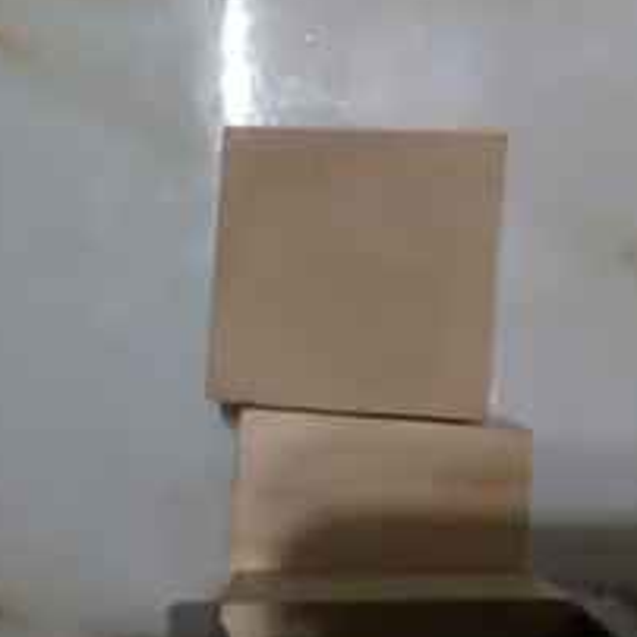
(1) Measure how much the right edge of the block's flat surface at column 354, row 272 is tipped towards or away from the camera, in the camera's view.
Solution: 3 degrees away from the camera
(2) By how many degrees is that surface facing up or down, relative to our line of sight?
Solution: 2 degrees up
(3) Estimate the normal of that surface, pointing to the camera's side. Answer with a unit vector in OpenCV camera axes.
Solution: x=0.02, y=0.00, z=-1.00
